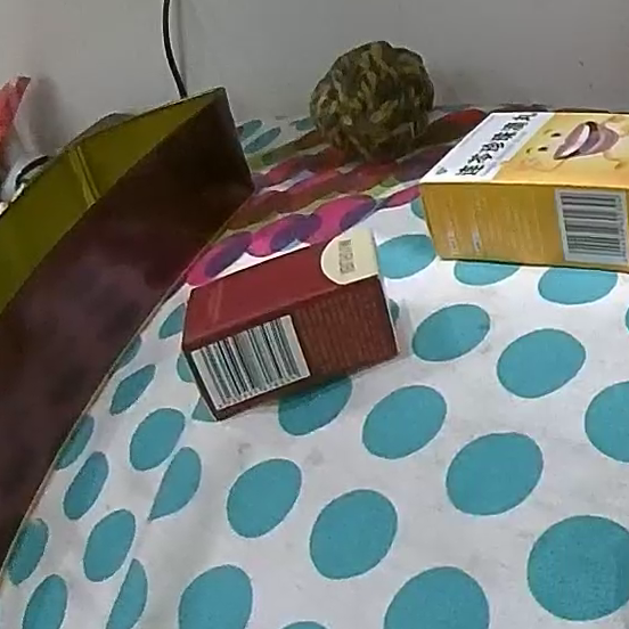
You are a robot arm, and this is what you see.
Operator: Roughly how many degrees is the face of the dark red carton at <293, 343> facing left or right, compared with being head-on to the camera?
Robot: Right by 1 degree
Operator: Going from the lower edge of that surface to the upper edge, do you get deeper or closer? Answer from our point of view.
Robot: Closer
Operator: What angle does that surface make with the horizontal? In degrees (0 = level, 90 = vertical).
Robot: 88 degrees
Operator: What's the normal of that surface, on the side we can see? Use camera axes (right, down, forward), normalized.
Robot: (0.03, 0.50, -0.86)
